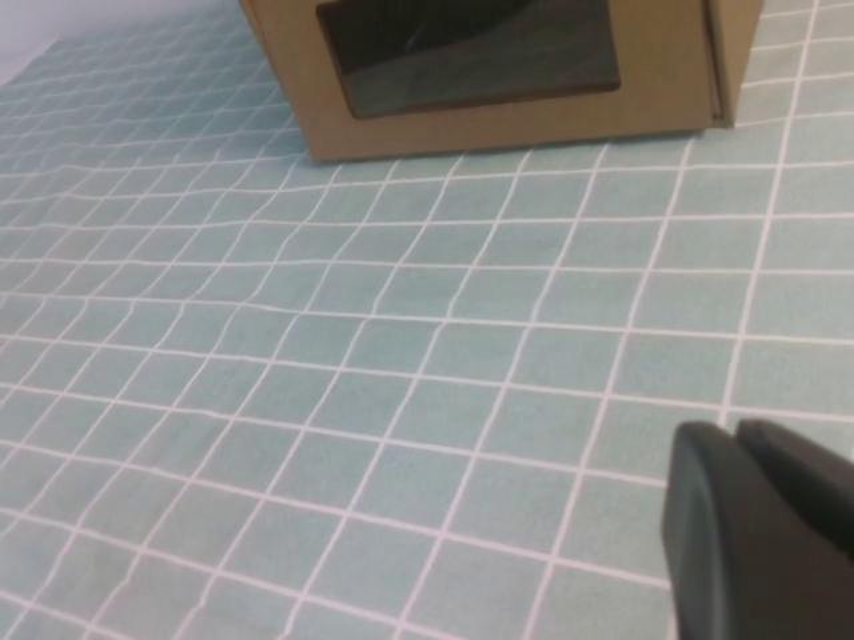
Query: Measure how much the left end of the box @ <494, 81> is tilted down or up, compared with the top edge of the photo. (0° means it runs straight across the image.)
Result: Down by 3 degrees.
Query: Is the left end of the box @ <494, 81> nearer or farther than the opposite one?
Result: Farther.
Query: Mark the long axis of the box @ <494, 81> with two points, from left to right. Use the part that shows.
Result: <249, 92> and <755, 68>
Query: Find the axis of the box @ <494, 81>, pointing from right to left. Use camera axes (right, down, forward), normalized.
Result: (-0.88, -0.10, 0.46)
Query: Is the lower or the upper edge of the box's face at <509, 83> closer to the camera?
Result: The upper edge.
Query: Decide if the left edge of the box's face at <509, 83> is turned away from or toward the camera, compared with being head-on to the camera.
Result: Away from the camera.
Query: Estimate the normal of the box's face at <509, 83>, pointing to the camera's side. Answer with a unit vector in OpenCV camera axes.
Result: (-0.40, 0.68, -0.62)
